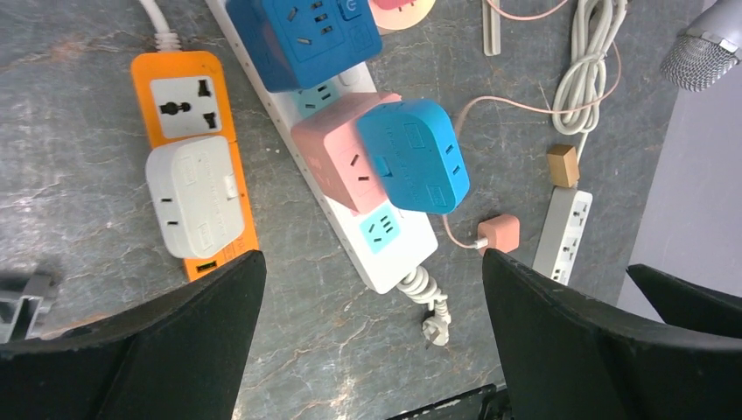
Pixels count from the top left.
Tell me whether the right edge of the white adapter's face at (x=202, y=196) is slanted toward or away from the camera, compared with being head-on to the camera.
Away from the camera
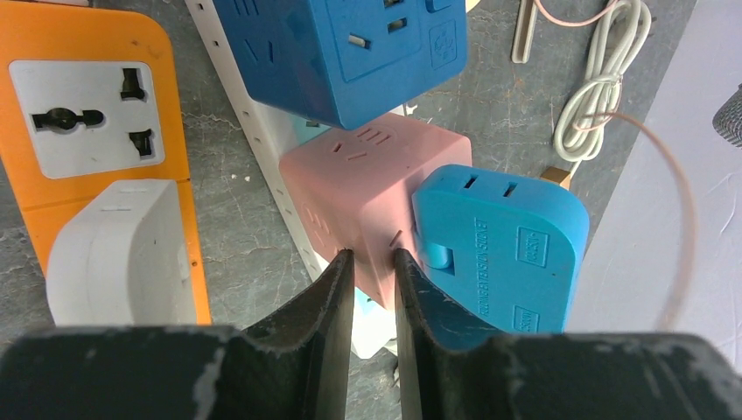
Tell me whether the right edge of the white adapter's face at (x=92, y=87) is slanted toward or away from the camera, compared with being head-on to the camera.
Away from the camera
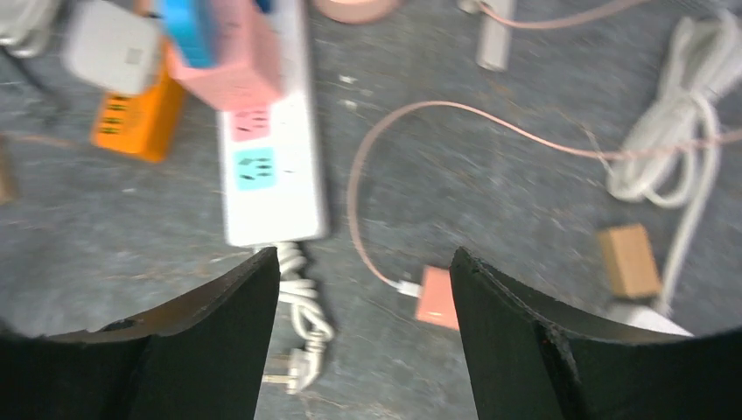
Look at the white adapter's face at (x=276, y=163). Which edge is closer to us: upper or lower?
The lower edge
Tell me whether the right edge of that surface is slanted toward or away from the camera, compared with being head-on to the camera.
Toward the camera
